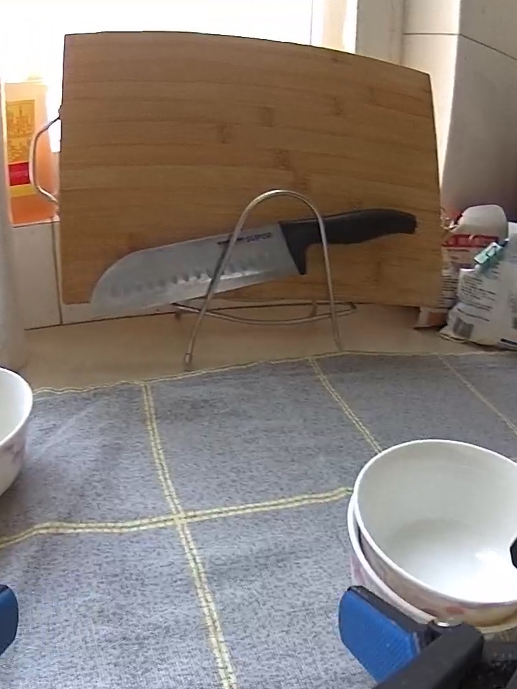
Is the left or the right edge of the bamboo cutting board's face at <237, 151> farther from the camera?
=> right
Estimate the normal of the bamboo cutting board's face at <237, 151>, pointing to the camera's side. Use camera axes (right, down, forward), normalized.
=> x=0.28, y=0.10, z=-0.96
